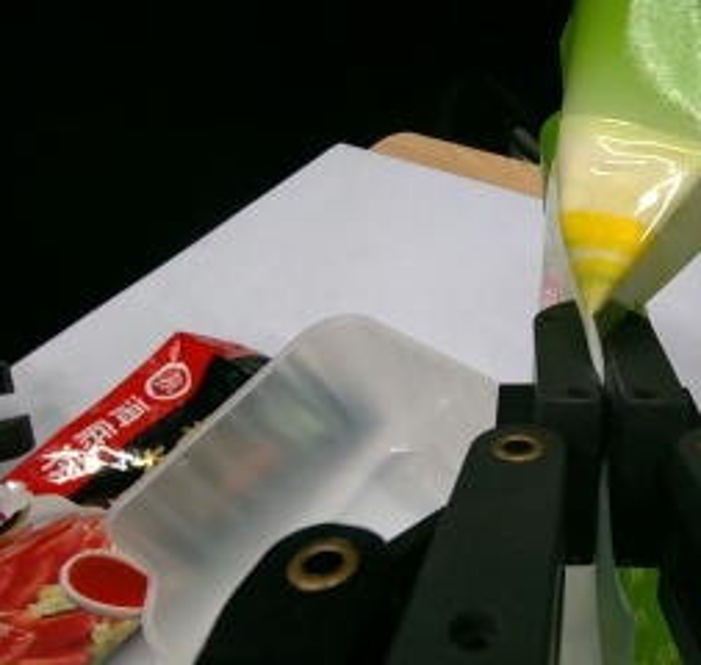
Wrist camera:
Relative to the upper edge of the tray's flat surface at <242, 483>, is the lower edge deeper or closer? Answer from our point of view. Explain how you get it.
Normal (right, down, forward): (0.66, 0.33, -0.68)
Result: deeper
